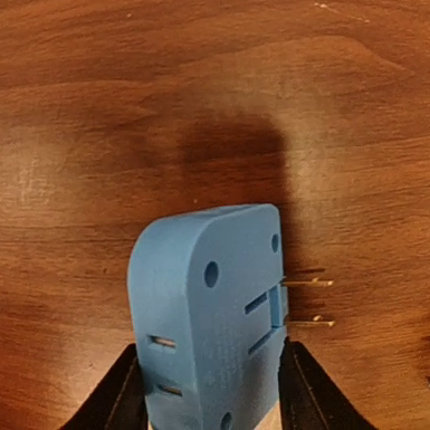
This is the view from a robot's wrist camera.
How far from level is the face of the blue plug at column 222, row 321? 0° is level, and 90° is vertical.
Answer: 63°
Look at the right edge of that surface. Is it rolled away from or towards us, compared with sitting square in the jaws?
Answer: away from us
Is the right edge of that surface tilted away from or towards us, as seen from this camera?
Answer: away from us
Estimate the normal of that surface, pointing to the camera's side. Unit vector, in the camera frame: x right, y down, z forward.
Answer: [0.84, -0.01, -0.54]
